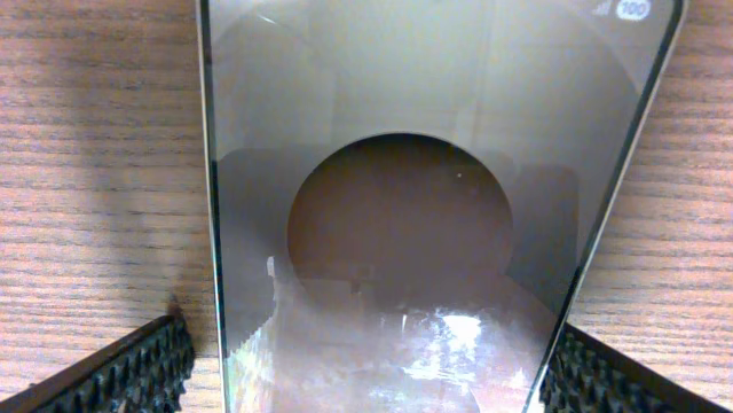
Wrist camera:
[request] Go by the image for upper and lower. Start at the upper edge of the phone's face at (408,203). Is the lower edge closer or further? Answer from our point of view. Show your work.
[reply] Normal (right, down, forward): [-0.01, 0.37, -0.93]
Result: Further.
